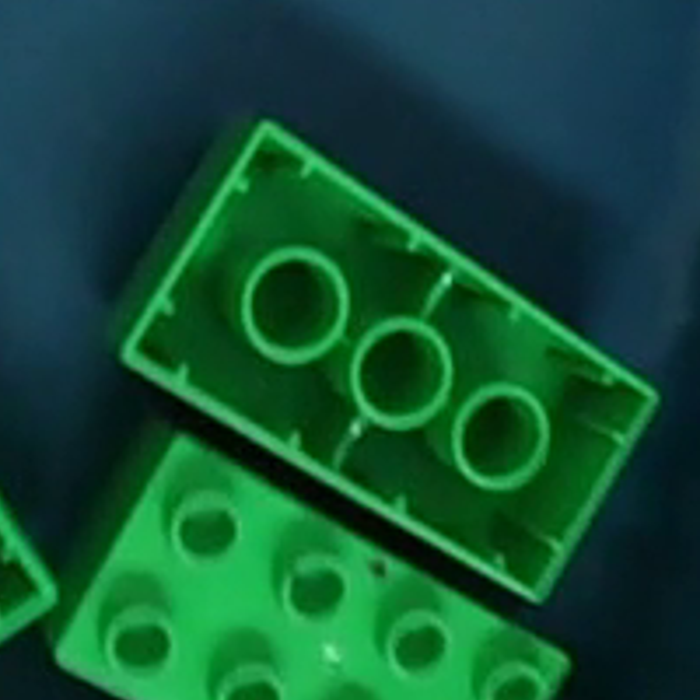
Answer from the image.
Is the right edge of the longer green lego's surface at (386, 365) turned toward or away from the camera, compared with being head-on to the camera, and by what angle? 14 degrees away.
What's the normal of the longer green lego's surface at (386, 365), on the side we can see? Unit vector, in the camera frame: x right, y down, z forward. [0.22, 0.10, -0.97]
